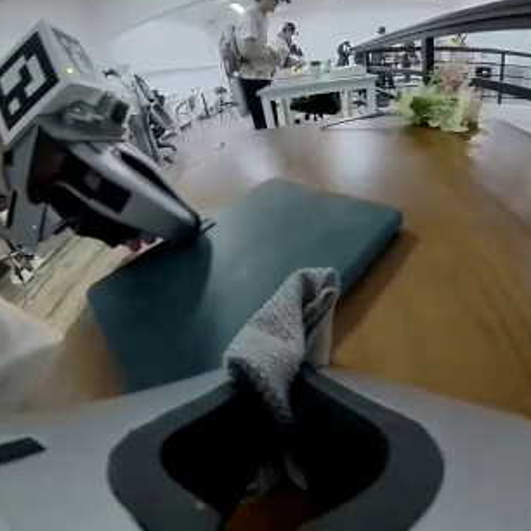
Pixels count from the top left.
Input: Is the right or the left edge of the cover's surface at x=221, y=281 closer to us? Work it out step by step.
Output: Normal (right, down, forward): x=-0.21, y=-0.72, z=-0.66
Result: right
